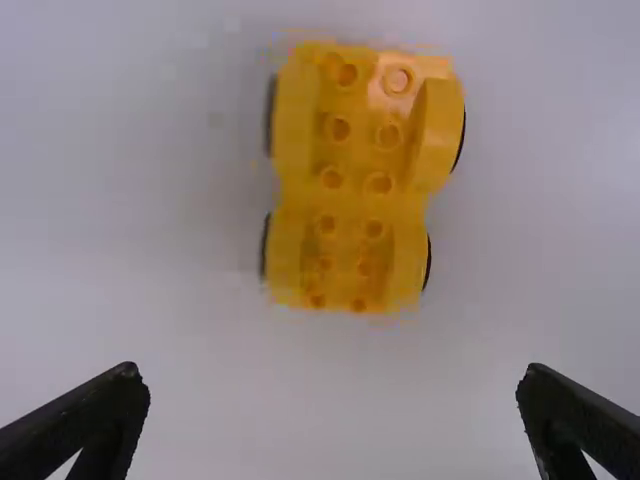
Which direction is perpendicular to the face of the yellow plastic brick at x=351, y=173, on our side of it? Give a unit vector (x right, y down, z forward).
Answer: (0.02, 0.39, -0.92)
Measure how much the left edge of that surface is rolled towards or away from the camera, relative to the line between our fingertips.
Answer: 2° towards
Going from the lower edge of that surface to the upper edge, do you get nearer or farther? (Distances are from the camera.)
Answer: nearer
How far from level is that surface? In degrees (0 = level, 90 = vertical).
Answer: 3°
